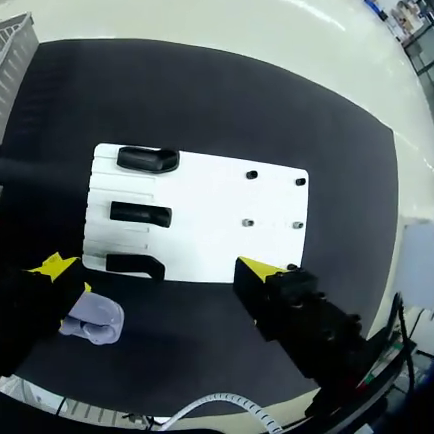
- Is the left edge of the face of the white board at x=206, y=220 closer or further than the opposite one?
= closer
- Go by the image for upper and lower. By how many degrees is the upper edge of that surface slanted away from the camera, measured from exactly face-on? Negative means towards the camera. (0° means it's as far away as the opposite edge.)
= -3
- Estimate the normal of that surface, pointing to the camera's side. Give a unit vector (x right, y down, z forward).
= (0.26, 0.03, -0.96)
